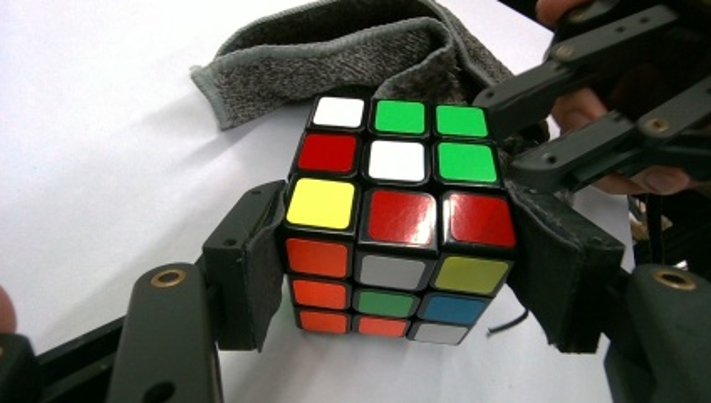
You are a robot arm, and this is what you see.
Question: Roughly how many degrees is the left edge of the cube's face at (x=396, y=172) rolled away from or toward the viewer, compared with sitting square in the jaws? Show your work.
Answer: Normal (right, down, forward): x=0.04, y=-0.60, z=-0.80
Line between the fingertips: x=1.00, y=0.00, z=0.00
Result: Toward by 2°.

